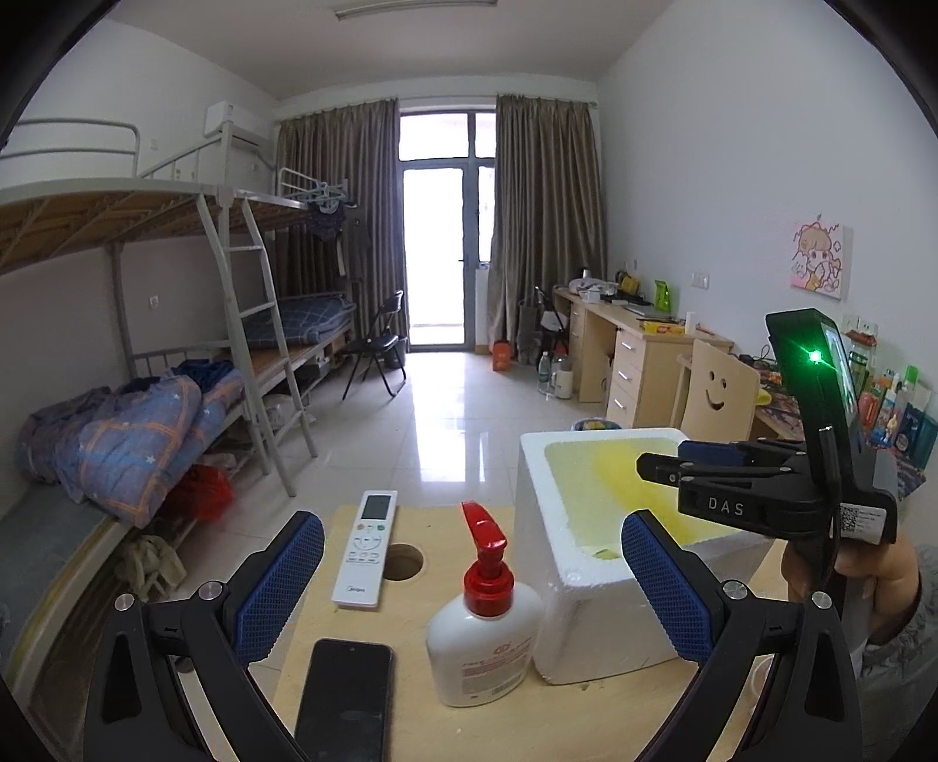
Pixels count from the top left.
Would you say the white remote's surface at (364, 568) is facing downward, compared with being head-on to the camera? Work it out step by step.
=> Normal (right, down, forward): (-0.02, -0.93, -0.36)
Result: no
